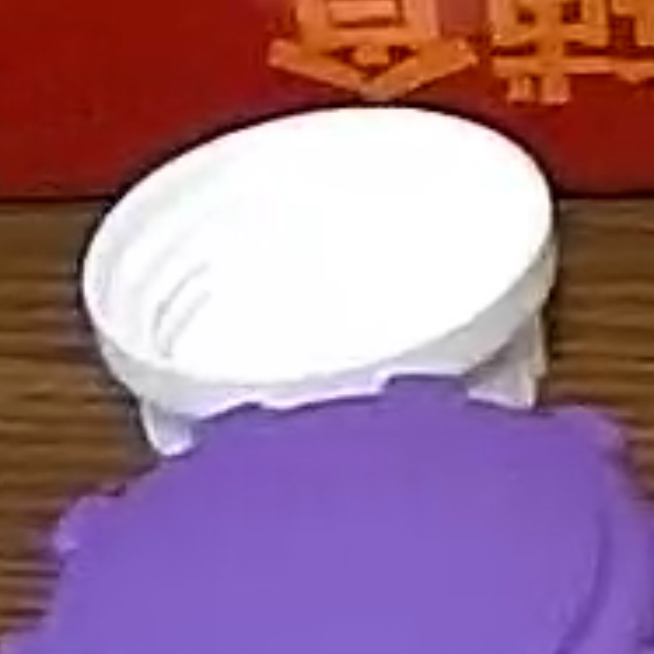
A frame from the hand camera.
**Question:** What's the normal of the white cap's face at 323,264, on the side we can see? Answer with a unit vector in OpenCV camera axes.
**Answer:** [-0.17, -0.77, -0.61]

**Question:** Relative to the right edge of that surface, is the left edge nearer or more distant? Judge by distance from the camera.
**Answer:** more distant

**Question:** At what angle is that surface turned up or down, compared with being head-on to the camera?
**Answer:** 53 degrees up

